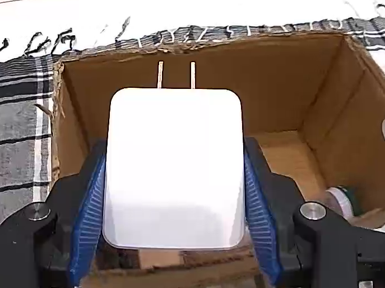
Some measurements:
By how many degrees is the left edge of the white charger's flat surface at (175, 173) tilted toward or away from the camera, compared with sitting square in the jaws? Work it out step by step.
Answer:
Normal (right, down, forward): [0.05, -0.18, -0.98]
Line between the fingertips: [1.00, 0.00, 0.07]
Result: Away from the camera by 1 deg
